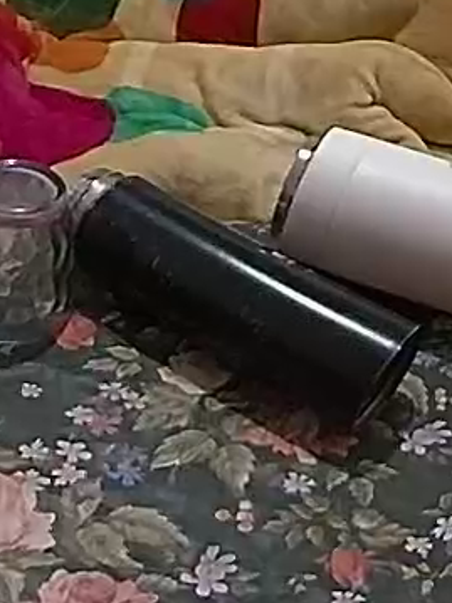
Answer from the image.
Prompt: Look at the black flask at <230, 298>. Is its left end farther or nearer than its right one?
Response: Farther.

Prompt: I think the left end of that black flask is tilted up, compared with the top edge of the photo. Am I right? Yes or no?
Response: Yes.

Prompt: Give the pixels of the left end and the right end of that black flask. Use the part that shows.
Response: <65, 200> and <398, 386>

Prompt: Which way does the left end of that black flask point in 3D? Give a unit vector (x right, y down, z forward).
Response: [-0.79, -0.49, 0.36]

